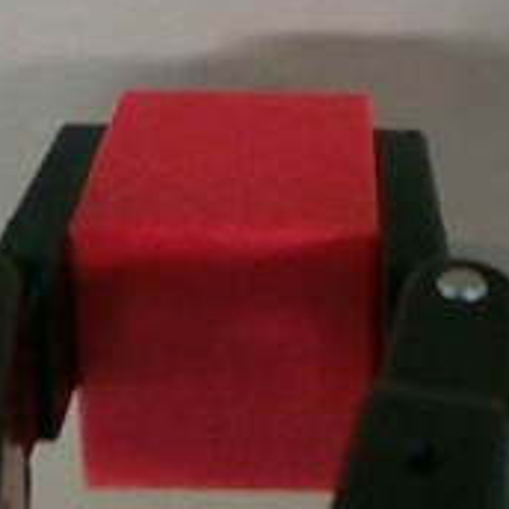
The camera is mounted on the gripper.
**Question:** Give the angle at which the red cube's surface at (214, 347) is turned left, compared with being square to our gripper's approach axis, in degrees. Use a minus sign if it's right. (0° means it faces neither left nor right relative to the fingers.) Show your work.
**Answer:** Normal (right, down, forward): (-0.04, 0.52, -0.85)
Fingers: (0.05, -0.44, 0.90)
Result: 0

